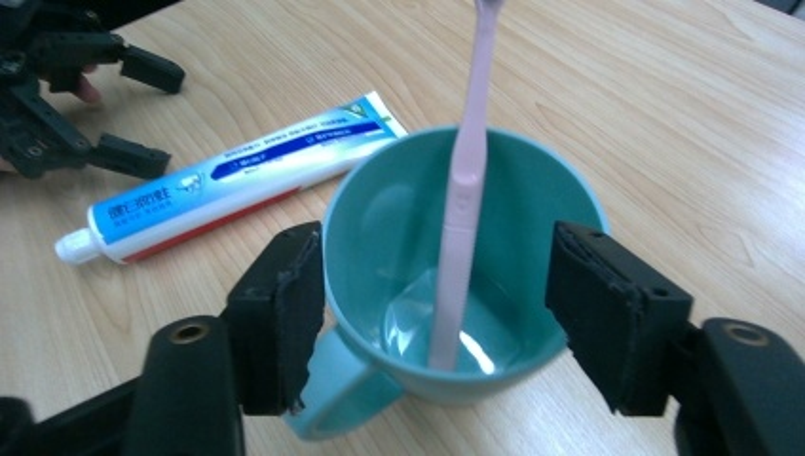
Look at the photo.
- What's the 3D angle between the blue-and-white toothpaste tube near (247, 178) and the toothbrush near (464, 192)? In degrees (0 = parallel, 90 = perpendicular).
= 66°.
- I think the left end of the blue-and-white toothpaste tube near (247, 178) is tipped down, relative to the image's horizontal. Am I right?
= Yes.
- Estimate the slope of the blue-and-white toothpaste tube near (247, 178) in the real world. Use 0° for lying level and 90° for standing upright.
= 5°.
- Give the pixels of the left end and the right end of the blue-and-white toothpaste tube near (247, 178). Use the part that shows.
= (60, 258) and (398, 114)
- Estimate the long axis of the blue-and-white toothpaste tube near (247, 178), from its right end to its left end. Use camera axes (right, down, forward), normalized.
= x=-0.85, y=0.44, z=-0.28
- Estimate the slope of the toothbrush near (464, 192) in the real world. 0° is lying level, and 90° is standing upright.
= 48°.
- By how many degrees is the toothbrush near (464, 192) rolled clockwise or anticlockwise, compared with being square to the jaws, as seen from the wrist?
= 4° clockwise.
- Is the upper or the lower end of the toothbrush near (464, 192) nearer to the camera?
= Upper.
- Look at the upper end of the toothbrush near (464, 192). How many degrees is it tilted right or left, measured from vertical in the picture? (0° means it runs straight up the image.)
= 8° right.
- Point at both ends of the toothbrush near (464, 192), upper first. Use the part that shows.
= (489, 0) and (440, 369)
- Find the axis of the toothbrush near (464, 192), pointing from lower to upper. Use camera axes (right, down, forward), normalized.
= x=0.08, y=-0.95, z=-0.31
